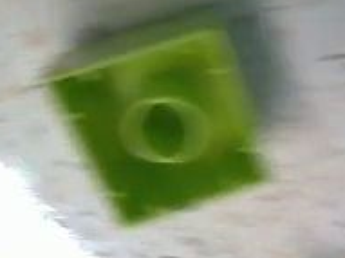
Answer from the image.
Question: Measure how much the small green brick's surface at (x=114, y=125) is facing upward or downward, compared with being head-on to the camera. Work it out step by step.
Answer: Normal (right, down, forward): [0.00, 0.27, -0.96]
Result: 16 deg down.

